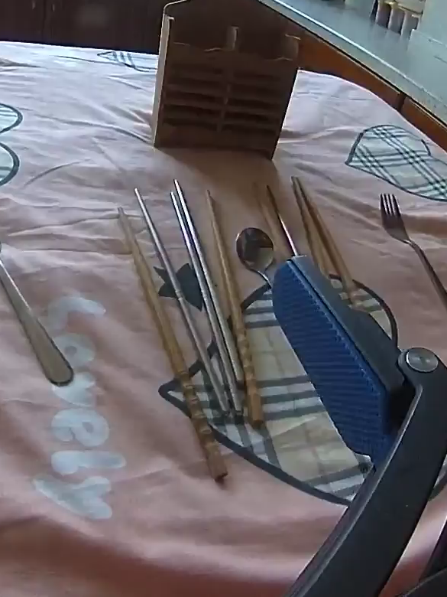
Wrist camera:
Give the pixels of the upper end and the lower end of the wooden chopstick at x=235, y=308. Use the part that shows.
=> x=206, y=188 and x=258, y=428
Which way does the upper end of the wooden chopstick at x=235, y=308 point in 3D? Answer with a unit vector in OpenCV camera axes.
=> [-0.17, -0.74, 0.66]
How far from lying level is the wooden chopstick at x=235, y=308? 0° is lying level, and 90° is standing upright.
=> 1°.
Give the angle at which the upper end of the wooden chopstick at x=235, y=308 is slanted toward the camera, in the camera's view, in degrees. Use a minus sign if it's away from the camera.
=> -43
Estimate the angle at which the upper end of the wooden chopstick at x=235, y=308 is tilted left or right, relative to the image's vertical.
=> Left by 12°.
